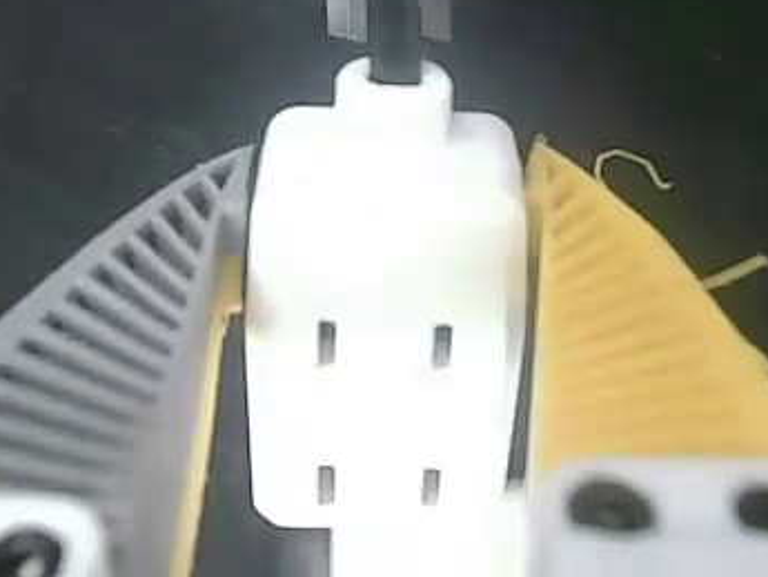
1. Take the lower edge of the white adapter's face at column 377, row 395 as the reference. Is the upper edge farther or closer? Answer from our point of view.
closer
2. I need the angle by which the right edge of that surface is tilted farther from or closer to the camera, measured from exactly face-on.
0°
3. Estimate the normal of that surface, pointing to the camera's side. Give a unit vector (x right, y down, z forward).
x=0.00, y=0.62, z=-0.78
